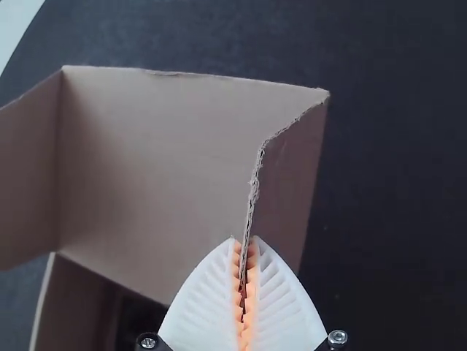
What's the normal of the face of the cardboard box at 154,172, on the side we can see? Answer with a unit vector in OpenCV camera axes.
(-0.41, 0.01, -0.91)

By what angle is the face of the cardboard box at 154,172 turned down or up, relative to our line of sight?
0 degrees

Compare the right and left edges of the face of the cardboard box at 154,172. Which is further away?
the left edge

